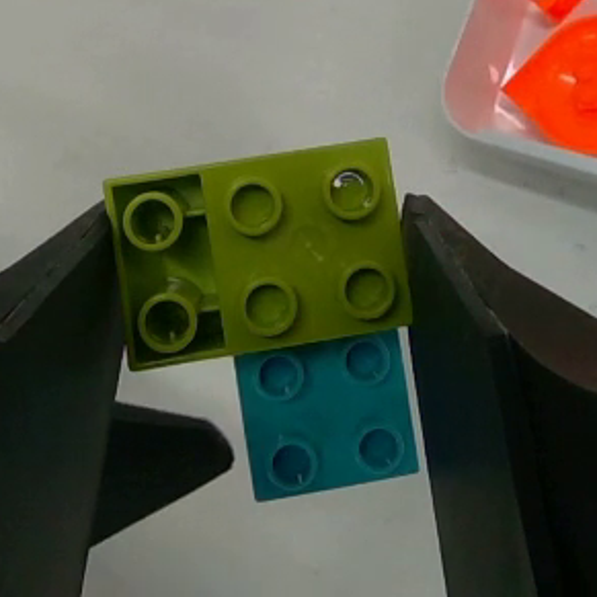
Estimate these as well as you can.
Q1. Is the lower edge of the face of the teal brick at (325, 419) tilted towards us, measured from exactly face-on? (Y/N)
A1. N

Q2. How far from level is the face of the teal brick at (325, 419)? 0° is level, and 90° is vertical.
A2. 36°

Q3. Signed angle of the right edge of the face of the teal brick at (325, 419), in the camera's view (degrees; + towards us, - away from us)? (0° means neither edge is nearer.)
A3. 1

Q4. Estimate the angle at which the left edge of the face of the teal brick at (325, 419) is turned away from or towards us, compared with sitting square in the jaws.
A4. away by 2°

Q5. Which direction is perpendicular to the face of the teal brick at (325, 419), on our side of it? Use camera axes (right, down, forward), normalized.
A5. (-0.05, 0.23, -0.97)

